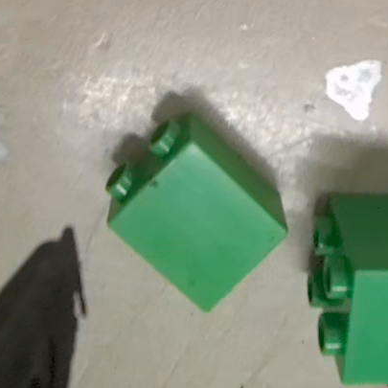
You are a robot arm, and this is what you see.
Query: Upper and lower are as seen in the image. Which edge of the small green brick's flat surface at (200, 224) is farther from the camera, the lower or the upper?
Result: The lower edge
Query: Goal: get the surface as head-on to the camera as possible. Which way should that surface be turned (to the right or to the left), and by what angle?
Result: Turn it to the left by 1°
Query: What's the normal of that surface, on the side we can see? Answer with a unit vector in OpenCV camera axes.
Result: (0.01, 0.53, -0.85)
